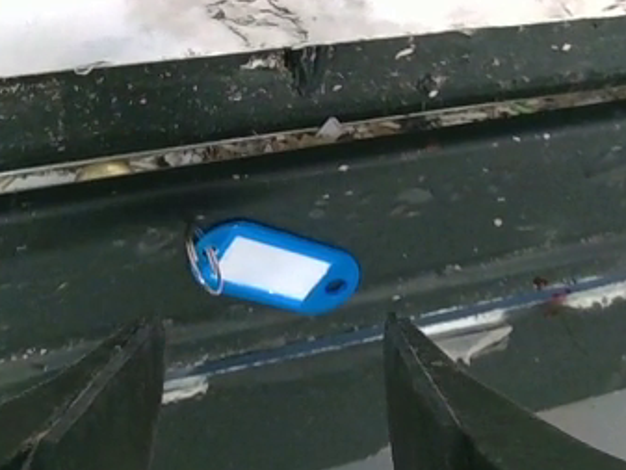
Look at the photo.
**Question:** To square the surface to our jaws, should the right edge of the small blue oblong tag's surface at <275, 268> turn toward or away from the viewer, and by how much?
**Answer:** Turn it 17° toward the viewer.

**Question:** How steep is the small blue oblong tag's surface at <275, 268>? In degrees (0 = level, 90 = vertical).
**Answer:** 1°.

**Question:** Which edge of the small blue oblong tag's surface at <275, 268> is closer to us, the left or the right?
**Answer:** Left.

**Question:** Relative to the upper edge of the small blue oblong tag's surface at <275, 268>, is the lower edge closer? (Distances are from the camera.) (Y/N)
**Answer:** N

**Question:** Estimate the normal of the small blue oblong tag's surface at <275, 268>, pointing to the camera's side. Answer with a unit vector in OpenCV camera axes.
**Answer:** [0.30, 0.58, -0.75]

